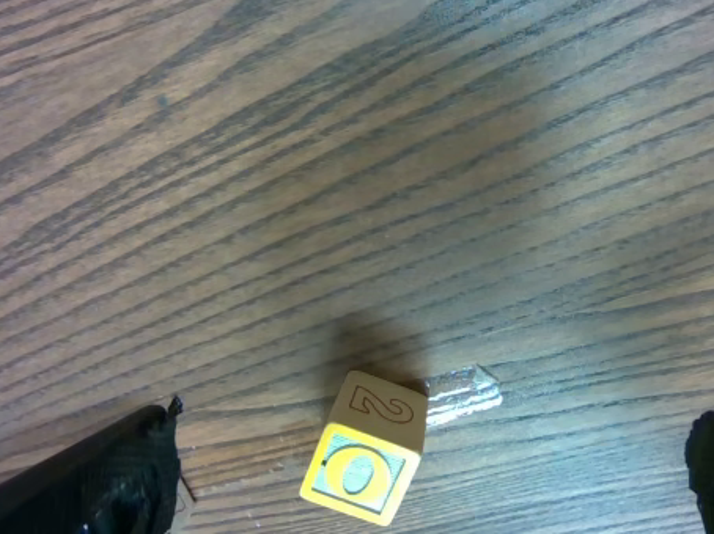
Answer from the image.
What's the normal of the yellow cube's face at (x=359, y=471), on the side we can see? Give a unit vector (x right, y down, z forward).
x=-0.21, y=0.19, z=-0.96
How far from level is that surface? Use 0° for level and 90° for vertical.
9°
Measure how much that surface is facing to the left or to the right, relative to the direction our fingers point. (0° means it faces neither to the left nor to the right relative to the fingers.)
2° left
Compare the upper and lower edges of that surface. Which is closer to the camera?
upper
